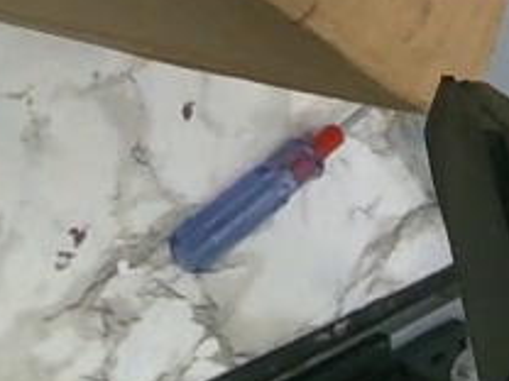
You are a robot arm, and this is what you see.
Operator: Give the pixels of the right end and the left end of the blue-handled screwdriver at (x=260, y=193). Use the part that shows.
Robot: (x=342, y=127) and (x=176, y=262)
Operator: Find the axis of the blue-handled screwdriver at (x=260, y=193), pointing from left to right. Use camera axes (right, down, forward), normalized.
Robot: x=0.65, y=-0.52, z=0.56
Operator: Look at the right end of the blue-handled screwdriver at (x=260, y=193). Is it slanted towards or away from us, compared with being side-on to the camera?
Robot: away
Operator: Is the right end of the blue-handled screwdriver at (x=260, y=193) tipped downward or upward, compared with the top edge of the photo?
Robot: up
